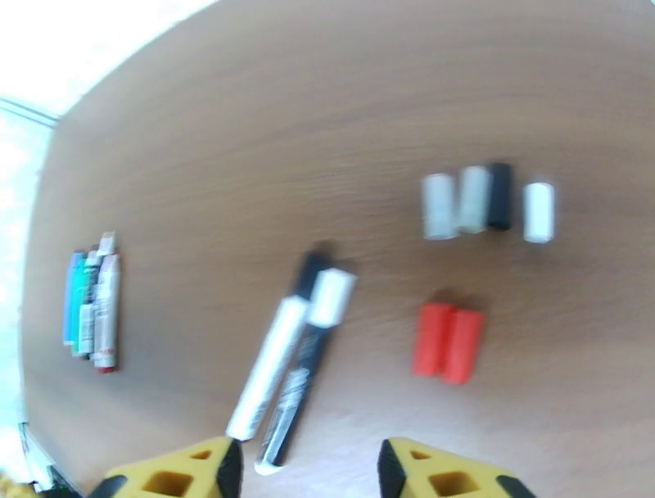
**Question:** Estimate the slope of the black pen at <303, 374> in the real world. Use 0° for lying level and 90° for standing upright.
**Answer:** 0 degrees

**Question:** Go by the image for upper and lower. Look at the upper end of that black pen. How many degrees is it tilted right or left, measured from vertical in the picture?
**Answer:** 20 degrees right

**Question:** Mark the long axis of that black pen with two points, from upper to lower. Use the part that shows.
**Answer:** <340, 269> and <264, 475>

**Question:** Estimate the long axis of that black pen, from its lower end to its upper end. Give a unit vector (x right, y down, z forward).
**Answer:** x=0.33, y=-0.94, z=0.05

